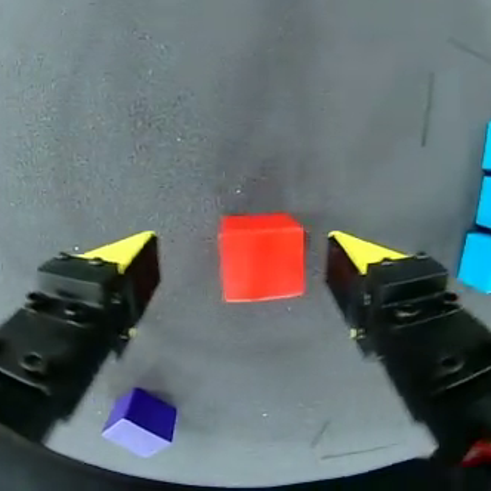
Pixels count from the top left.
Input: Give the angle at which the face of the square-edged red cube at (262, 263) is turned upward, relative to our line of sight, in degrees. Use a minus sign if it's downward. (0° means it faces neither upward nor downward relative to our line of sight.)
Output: -20
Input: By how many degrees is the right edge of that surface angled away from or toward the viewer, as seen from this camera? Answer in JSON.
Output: {"direction": "away", "degrees": 6}
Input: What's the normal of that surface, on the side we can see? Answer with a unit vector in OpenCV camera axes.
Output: [0.04, 0.29, -0.96]
